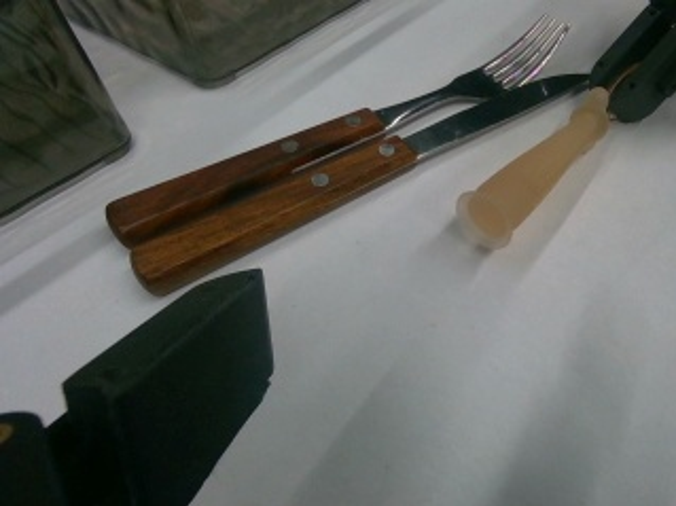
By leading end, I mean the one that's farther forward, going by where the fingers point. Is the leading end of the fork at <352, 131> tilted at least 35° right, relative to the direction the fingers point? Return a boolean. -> True
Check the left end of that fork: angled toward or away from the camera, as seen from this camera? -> Toward
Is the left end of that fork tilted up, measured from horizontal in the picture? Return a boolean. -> False
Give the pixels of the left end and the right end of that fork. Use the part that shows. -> <110, 227> and <573, 45>
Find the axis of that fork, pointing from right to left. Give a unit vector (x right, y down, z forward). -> [-0.83, 0.46, -0.31]
